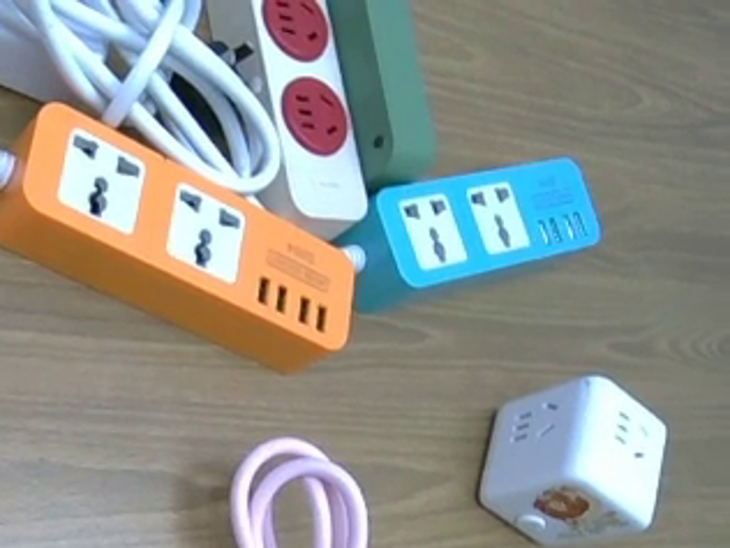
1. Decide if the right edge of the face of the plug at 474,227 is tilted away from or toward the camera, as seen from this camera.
away
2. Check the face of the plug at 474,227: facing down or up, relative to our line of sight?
up
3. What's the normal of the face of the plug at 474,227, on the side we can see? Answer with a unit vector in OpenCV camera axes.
x=0.69, y=-0.37, z=-0.62
